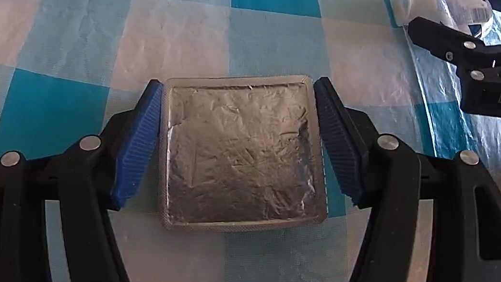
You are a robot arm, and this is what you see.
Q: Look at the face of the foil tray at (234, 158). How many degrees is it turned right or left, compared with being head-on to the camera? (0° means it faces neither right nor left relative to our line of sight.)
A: 1° right
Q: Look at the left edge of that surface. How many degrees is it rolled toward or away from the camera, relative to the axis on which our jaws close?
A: 1° toward
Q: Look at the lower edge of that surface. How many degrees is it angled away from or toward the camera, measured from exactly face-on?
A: 8° toward
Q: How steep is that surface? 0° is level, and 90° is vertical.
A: 9°
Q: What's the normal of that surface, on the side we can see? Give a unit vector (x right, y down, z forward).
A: [0.06, -0.20, -0.98]
